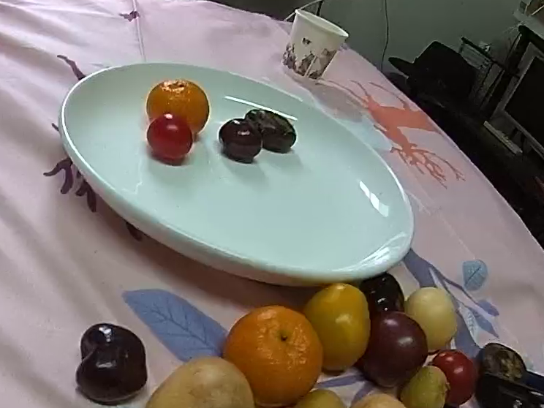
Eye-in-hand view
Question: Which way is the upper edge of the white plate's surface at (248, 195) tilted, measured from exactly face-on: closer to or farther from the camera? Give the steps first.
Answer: Normal (right, down, forward): [0.39, -0.75, -0.53]
Result: farther from the camera

